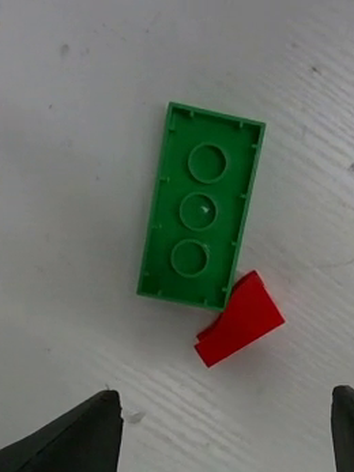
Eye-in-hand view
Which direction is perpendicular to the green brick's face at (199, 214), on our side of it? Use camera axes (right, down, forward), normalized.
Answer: x=-0.15, y=0.06, z=-0.99
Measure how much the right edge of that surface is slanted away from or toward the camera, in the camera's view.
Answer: 6 deg toward
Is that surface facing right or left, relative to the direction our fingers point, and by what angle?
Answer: 1 deg left
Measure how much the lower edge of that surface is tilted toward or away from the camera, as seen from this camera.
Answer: 1 deg away
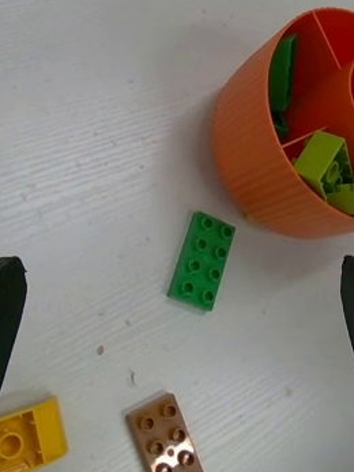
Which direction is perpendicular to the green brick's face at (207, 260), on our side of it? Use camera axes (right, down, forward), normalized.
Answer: x=0.38, y=-0.18, z=-0.91
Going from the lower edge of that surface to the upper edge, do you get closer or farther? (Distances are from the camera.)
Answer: farther
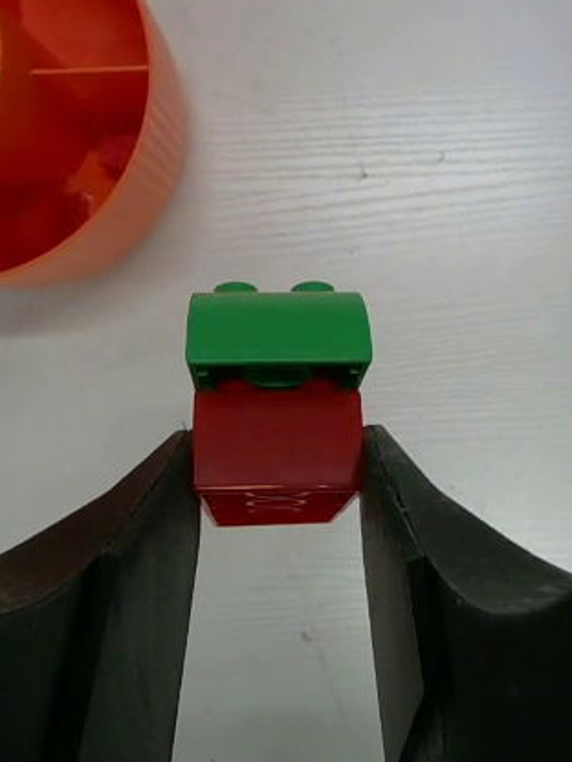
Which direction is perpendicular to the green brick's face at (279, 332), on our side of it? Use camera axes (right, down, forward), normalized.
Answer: x=0.05, y=-0.44, z=-0.90
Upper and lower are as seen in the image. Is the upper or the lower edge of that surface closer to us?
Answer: lower
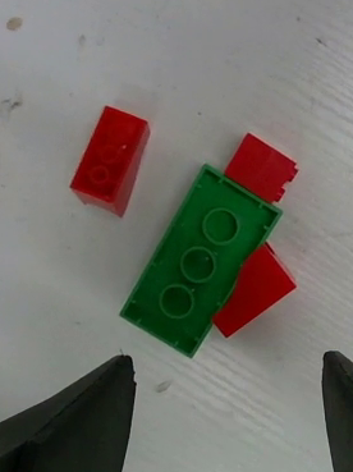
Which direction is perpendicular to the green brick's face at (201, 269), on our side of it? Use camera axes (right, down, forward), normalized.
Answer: x=-0.31, y=0.04, z=-0.95
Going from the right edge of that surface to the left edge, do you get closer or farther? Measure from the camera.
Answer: farther
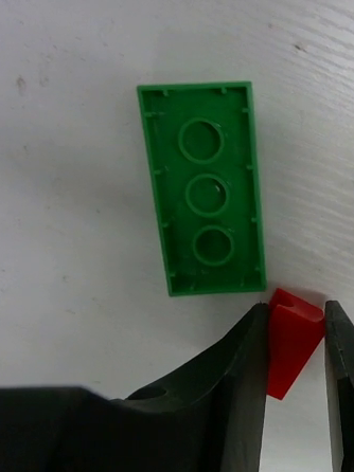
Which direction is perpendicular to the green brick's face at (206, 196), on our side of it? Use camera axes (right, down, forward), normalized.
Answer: x=-0.23, y=0.25, z=-0.94
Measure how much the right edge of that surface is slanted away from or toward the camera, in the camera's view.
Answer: 10 deg toward
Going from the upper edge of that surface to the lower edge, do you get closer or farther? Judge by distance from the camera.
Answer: farther
